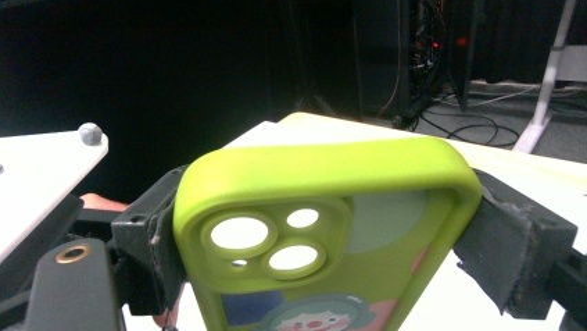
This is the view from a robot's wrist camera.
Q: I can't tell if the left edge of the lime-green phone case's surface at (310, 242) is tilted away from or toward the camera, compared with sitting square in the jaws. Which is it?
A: Toward the camera.
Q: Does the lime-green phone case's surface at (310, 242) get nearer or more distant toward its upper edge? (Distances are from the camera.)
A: Nearer.
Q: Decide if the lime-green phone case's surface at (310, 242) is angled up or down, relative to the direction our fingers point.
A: Down.
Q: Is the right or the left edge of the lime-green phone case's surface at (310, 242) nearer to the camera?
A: The left edge.
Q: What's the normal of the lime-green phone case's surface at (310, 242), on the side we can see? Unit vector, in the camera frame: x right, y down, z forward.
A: x=0.15, y=0.57, z=-0.81
